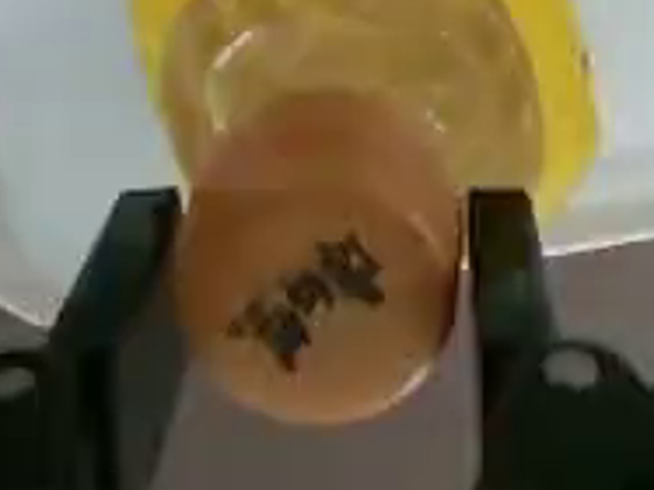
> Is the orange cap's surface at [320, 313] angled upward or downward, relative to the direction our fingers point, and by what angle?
2° downward
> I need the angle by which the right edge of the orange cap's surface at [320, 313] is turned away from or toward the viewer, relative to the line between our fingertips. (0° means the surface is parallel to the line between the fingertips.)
1° toward the viewer
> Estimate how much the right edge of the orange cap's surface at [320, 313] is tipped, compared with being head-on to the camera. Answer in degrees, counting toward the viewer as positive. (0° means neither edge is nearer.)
5
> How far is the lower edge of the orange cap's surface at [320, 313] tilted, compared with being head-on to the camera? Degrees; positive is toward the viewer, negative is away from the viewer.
-31
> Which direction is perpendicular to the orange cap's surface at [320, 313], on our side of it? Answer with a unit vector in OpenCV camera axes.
(-0.07, 0.47, -0.88)
